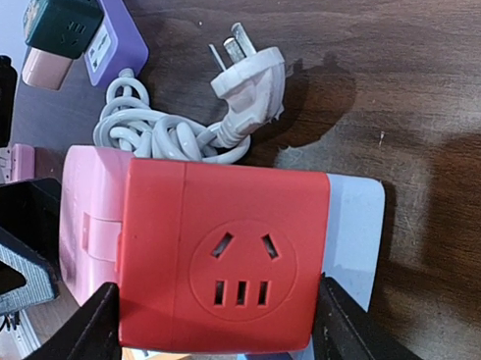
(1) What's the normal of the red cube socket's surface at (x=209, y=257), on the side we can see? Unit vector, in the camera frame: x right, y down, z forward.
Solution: (0.22, 0.01, -0.98)
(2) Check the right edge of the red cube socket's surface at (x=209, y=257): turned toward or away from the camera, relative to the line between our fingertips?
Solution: away from the camera
